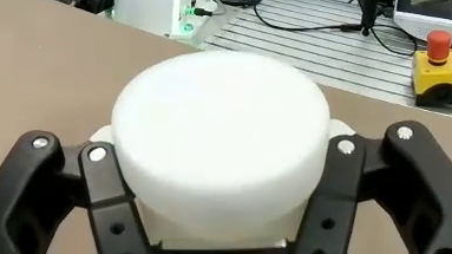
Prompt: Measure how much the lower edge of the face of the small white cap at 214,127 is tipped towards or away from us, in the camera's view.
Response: 46° towards

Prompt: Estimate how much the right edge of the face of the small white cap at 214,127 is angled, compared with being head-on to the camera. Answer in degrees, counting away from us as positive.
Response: -7

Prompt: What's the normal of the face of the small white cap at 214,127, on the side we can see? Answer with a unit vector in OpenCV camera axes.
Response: [-0.07, -0.72, -0.69]

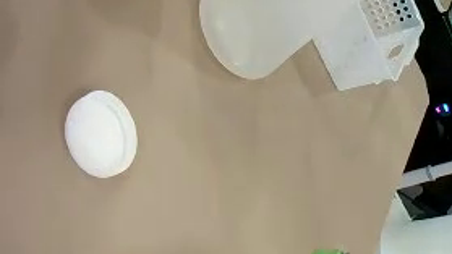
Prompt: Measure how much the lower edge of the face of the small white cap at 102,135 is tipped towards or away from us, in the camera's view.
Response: 18° towards

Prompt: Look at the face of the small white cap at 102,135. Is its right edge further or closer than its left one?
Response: further

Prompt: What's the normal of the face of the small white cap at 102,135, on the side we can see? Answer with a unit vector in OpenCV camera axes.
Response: [0.75, -0.25, -0.61]

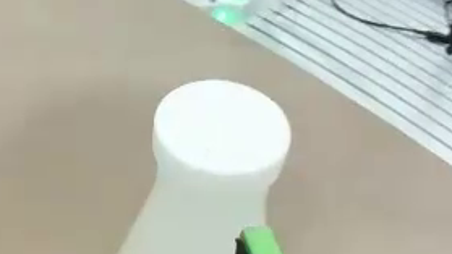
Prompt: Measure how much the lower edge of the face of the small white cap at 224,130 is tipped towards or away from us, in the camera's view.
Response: 49° towards

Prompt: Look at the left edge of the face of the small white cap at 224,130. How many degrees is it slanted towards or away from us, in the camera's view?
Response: 10° towards

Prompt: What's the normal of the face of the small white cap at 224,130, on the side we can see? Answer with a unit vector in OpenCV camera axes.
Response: [0.11, -0.75, -0.65]

